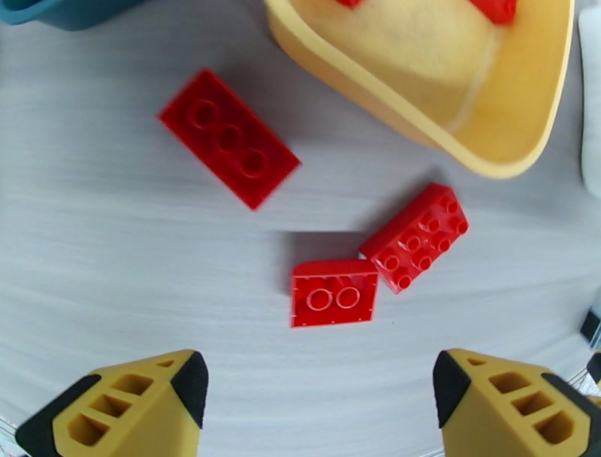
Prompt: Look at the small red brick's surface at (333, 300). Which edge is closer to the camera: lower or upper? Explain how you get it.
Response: Normal (right, down, forward): x=0.22, y=0.22, z=-0.95
Result: The upper edge

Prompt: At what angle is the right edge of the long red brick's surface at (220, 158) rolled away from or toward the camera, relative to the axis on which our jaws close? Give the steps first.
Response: Normal (right, down, forward): x=0.21, y=0.25, z=-0.94
Line between the fingertips: x=1.00, y=0.00, z=-0.02
Result: Away from the camera by 14 degrees

